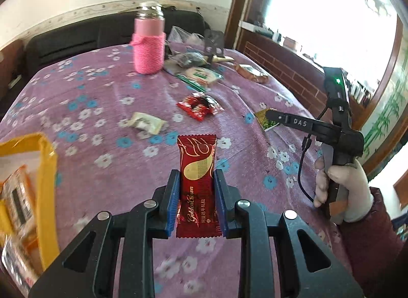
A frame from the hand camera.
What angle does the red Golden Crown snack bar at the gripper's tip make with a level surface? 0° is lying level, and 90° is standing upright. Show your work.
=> Ends: lower (198, 238); upper (196, 134)
Axis, upper to lower (right, down, forward): [0.04, 0.92, -0.39]
Up: [0.20, -0.60, -0.78]
Result: 14°.
